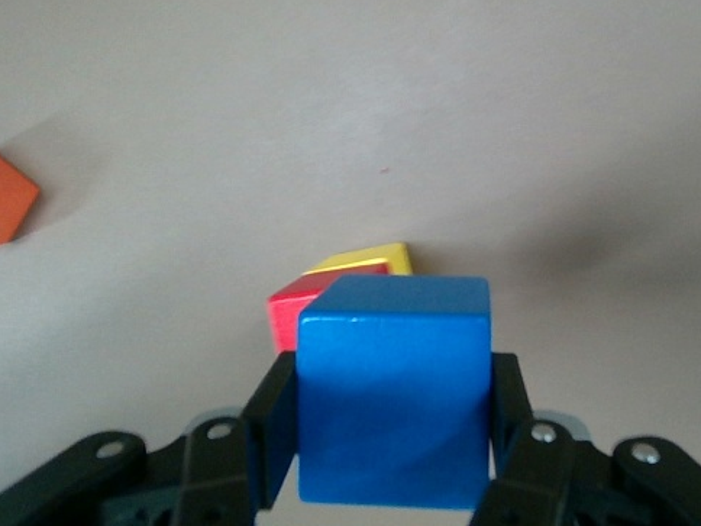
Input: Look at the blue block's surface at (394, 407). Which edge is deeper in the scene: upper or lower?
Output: Lower.
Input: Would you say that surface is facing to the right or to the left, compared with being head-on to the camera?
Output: Left.
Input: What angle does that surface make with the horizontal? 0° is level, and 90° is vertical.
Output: 7 deg.
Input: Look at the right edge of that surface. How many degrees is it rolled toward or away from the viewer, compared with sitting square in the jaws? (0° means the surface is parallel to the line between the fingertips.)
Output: 5 deg toward.
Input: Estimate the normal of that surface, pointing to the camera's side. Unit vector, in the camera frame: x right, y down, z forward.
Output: [-0.23, 0.13, -0.97]
